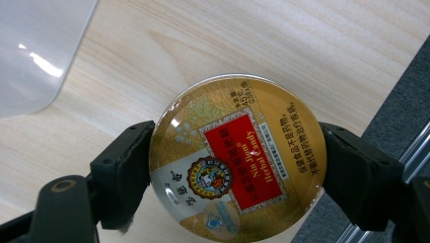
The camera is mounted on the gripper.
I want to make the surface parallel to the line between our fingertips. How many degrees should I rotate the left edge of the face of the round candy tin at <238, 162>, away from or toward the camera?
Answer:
Turn it toward the camera by 1°.
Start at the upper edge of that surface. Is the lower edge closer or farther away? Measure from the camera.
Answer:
Farther away.
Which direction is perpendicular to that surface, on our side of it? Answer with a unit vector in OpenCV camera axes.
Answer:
[-0.02, 0.20, -0.98]
